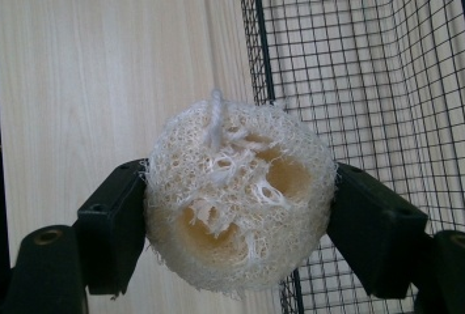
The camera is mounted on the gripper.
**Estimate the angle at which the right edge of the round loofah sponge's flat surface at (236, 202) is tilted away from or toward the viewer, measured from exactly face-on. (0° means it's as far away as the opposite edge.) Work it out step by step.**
Normal (right, down, forward): (0.11, 0.17, -0.98)
Result: Away by 7°.

